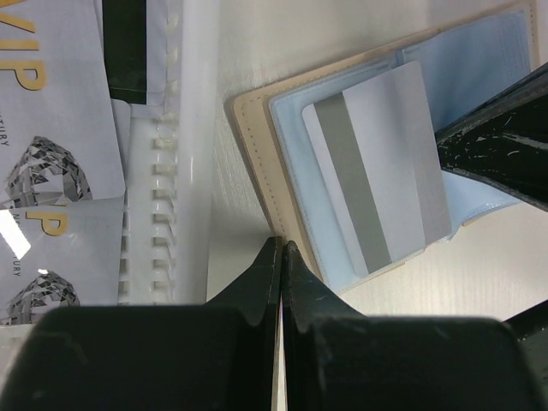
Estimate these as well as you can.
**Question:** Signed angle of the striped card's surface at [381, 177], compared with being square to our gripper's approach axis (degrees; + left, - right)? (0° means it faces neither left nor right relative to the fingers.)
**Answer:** -14

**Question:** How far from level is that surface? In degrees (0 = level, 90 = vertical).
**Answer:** 12 deg

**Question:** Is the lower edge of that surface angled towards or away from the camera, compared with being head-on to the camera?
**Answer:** away from the camera

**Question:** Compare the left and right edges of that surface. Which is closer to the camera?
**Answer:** the left edge

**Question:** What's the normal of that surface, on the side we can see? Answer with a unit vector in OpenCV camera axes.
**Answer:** (0.18, 0.29, -0.94)

